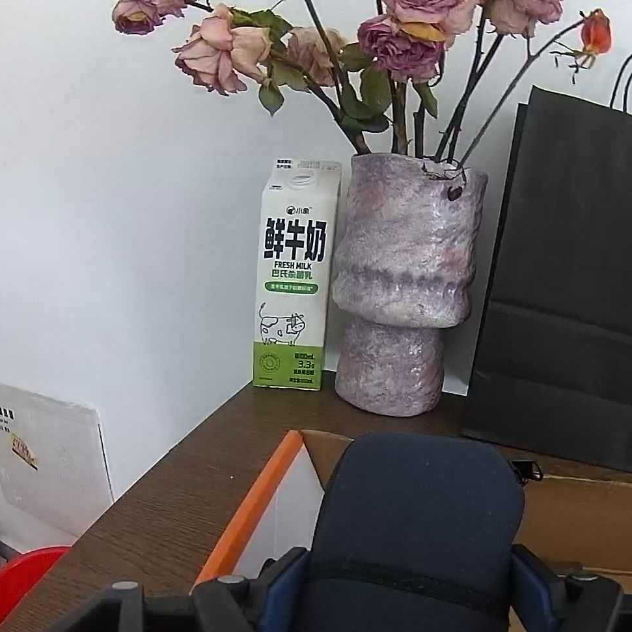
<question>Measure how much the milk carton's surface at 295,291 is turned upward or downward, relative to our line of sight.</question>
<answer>Down by 11°</answer>
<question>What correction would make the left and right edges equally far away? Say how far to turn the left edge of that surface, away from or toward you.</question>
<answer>Turn it toward me by 7°</answer>
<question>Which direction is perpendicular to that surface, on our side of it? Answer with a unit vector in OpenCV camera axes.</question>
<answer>[-0.08, 0.24, -0.97]</answer>
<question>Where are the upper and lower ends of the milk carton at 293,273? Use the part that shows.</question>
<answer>305,158 and 287,389</answer>
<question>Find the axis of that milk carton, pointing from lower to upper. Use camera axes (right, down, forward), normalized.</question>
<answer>[0.06, -0.97, -0.23]</answer>
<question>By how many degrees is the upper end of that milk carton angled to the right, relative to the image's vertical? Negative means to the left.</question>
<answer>4</answer>
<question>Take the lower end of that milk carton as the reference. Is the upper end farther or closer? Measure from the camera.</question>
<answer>Closer</answer>
